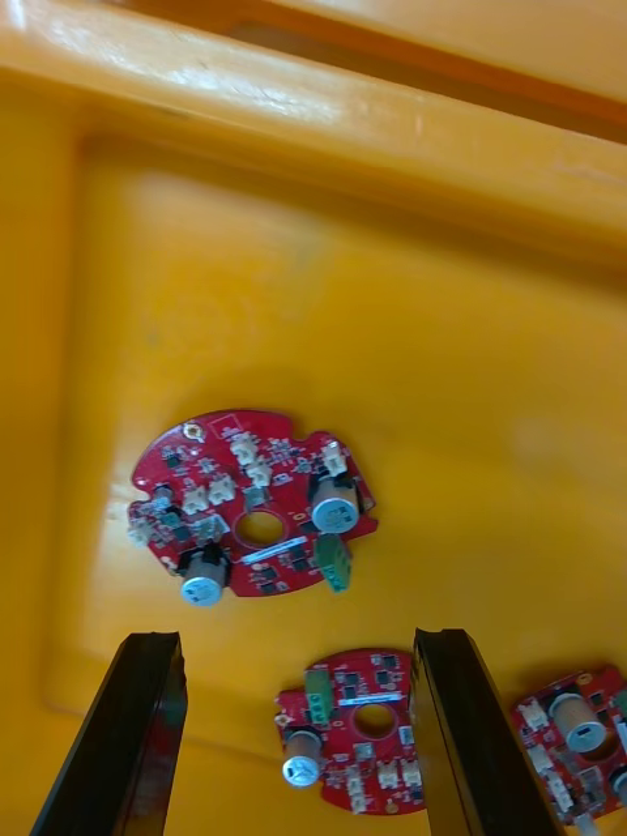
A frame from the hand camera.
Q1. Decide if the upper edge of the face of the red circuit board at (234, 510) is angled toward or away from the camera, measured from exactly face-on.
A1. Toward the camera

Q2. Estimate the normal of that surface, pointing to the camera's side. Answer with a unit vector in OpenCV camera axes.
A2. (0.01, 0.50, -0.87)

